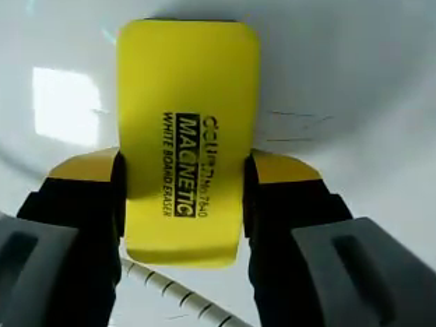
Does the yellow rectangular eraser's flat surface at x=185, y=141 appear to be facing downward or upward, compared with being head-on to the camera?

down

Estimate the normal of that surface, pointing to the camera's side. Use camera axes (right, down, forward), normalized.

(0.06, 0.43, -0.90)

